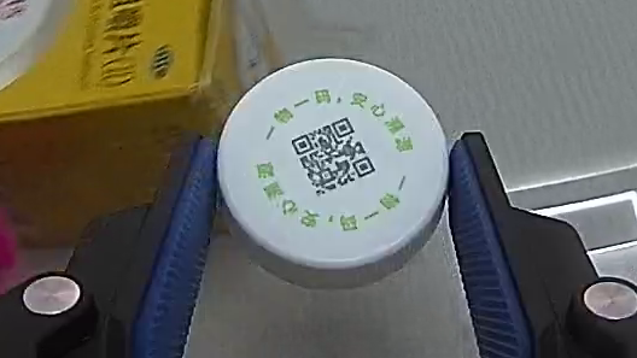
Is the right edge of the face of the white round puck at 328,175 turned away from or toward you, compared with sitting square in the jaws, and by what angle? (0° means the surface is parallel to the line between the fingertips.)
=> Away by 1 deg
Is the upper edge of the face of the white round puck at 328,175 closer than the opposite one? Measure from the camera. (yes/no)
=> No
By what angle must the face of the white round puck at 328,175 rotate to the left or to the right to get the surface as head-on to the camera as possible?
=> Turn it left by 1 deg
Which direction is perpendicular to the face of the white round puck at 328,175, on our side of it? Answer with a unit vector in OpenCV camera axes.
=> (0.01, -0.36, -0.93)
